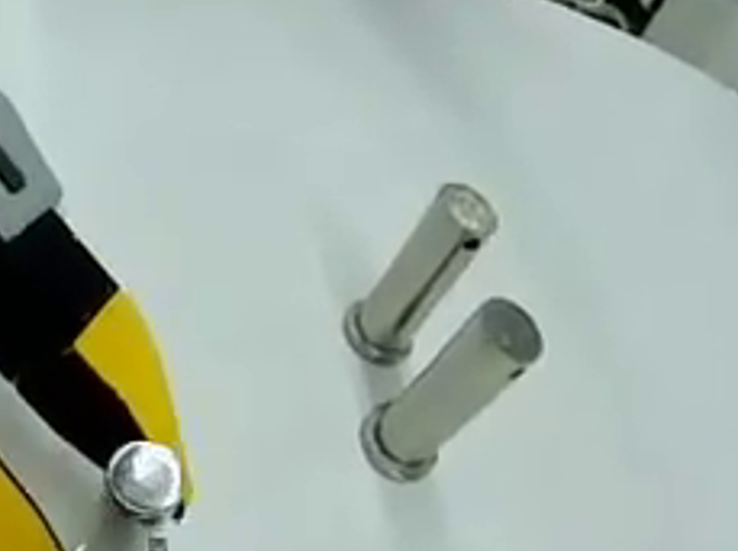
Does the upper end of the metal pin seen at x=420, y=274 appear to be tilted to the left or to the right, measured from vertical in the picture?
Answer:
right
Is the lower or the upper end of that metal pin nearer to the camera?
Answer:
upper
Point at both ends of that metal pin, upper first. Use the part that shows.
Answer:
x=479, y=194 and x=359, y=353
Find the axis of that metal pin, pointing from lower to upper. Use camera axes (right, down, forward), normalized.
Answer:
x=0.43, y=-0.62, z=-0.66
